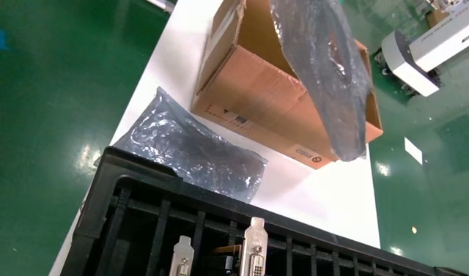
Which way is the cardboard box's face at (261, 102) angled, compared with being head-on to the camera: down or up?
down
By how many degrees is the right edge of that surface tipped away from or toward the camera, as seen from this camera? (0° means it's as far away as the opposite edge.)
6 degrees toward the camera
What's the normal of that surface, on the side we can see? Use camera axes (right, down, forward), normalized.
x=-0.12, y=0.79, z=-0.60
